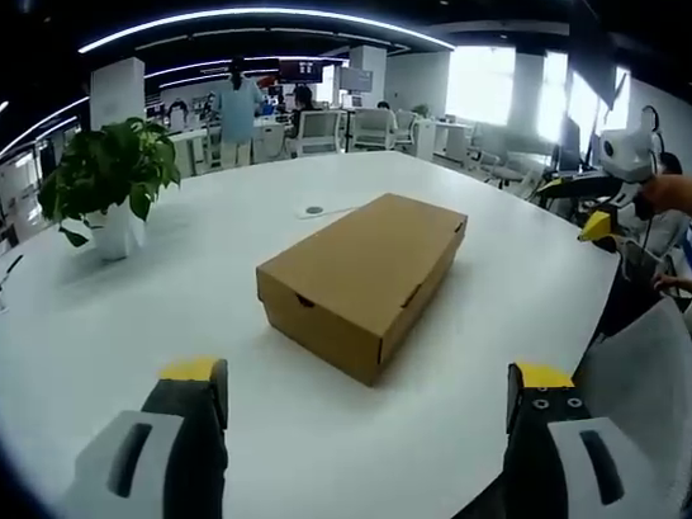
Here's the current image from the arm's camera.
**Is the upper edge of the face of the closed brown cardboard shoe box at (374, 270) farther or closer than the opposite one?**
farther

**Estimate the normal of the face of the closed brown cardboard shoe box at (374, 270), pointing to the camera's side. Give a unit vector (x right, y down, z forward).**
[0.02, -0.82, -0.57]

